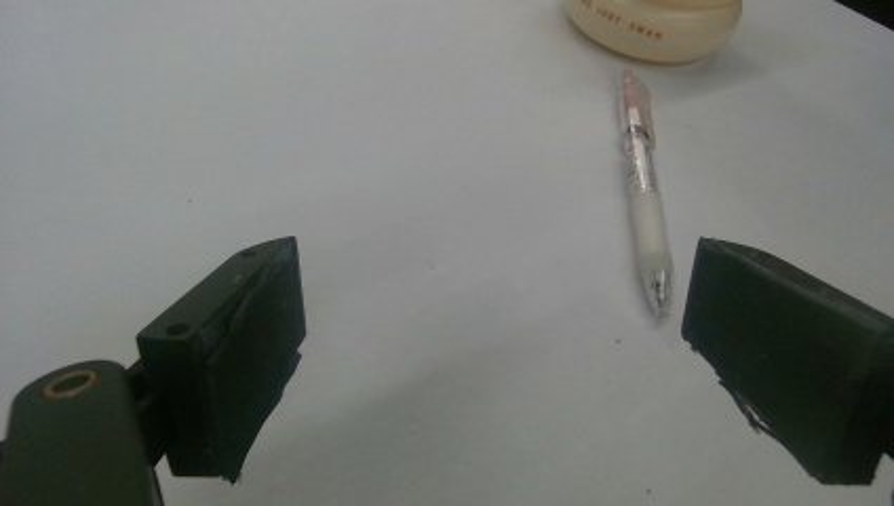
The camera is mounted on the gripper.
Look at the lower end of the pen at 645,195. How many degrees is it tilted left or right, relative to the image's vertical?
right by 7 degrees
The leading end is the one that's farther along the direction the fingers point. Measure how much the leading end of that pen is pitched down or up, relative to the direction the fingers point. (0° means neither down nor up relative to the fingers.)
up by 36 degrees
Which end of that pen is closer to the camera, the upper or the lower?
the lower end
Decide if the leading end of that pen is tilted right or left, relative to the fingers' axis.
right
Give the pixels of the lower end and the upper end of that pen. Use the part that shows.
660,317 and 628,69
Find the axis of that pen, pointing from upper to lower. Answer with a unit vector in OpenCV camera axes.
(-0.17, 0.79, -0.59)
